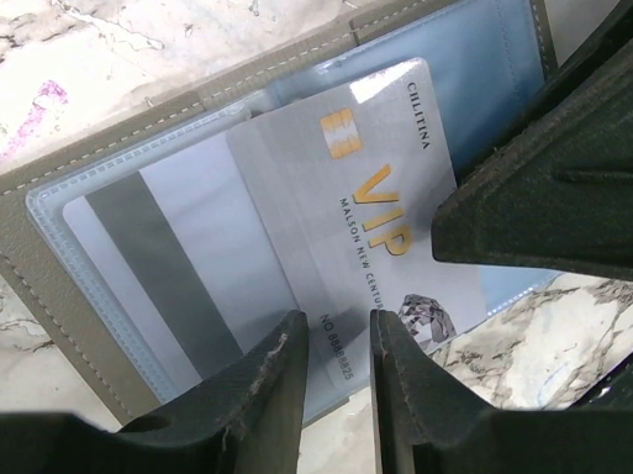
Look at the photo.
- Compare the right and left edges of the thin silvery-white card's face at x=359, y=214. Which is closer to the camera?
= left
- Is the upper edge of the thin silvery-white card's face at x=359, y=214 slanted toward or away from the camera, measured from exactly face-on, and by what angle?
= 15 degrees toward
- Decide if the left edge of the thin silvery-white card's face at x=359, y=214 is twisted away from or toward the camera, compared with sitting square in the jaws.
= toward
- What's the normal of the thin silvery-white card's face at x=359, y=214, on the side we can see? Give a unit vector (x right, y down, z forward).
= [0.27, 0.28, -0.92]
